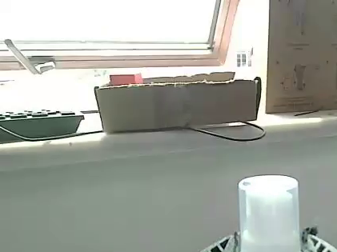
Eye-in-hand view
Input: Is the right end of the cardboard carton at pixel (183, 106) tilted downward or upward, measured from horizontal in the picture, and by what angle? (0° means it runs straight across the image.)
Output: 6 degrees up
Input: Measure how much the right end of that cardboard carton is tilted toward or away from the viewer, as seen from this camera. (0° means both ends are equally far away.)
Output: 3 degrees toward
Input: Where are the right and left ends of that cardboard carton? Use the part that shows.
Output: (261, 97) and (98, 115)
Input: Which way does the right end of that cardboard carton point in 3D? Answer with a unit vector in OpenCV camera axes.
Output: x=0.99, y=-0.14, z=-0.09
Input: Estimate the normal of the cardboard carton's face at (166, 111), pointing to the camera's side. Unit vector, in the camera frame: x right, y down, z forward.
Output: x=-0.06, y=0.29, z=-0.95
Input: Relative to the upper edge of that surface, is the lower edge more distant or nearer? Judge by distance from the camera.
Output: more distant
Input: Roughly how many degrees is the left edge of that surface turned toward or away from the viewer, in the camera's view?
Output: 4 degrees away
